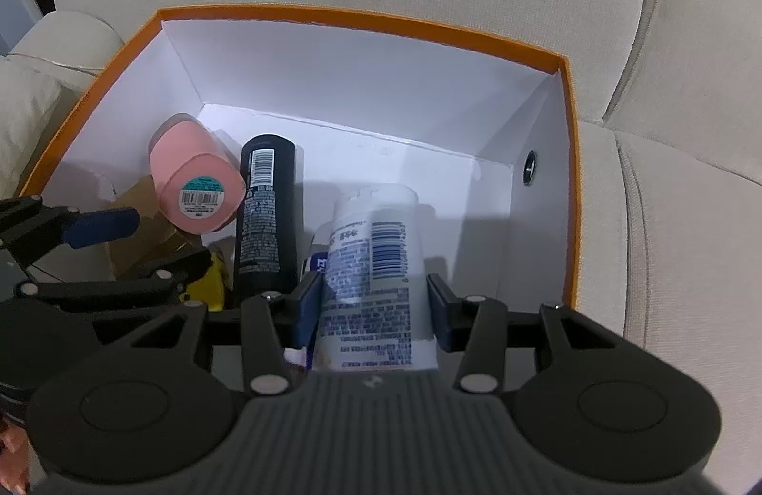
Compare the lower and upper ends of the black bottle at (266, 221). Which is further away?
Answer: The upper end
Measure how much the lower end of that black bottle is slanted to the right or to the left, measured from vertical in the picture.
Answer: 2° to the left
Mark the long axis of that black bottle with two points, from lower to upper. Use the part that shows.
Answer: (265, 308) and (271, 134)
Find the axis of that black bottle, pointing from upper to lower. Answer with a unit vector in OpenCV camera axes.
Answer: (0.10, 0.95, -0.31)
